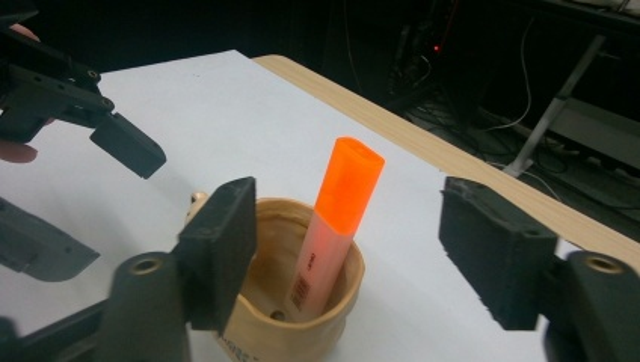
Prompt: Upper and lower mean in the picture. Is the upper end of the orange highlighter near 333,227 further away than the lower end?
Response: No.

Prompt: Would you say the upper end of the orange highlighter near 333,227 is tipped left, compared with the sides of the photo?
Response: No.

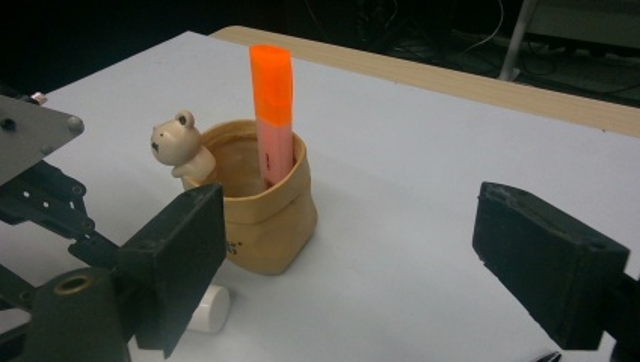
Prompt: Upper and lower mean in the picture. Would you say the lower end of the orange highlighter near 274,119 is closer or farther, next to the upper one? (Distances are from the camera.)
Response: Farther.

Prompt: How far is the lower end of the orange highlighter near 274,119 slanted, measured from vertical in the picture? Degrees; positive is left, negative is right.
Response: -1

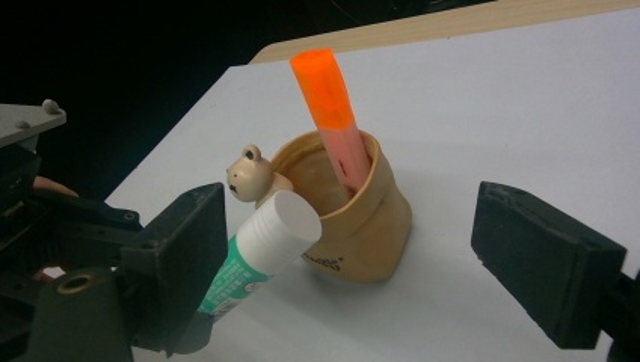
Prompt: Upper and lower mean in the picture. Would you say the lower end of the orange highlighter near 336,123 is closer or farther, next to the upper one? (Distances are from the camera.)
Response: Farther.

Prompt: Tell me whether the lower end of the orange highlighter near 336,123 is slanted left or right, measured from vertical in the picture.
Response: Right.

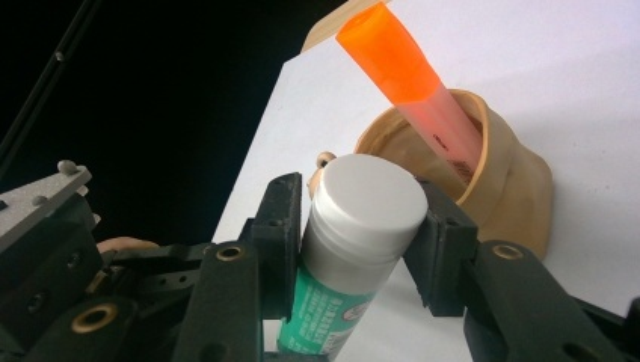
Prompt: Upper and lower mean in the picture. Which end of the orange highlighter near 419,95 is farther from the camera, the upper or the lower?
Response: Lower.

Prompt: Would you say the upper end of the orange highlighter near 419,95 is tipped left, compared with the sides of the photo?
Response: Yes.

